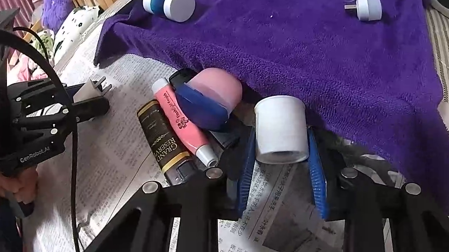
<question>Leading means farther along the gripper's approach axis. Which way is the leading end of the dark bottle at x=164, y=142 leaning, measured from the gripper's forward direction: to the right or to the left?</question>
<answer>Left.</answer>
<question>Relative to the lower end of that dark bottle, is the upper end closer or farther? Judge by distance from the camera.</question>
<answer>Farther.</answer>
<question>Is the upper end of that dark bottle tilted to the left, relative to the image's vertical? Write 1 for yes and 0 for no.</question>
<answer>1</answer>
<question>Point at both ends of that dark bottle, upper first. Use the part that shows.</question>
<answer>x=145, y=102 and x=186, y=180</answer>
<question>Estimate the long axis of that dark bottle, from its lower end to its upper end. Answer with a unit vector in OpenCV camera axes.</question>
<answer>[-0.54, -0.64, 0.54]</answer>
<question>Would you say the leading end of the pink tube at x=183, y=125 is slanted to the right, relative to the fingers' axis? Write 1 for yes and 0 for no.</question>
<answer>0</answer>
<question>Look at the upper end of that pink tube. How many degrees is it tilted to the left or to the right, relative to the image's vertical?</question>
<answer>Left by 35°.</answer>
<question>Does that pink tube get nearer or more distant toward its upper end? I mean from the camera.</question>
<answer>More distant.</answer>
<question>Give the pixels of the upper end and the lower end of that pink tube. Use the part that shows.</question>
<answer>x=155, y=81 and x=214, y=166</answer>
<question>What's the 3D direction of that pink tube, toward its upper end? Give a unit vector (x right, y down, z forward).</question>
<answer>[-0.58, -0.64, 0.51]</answer>
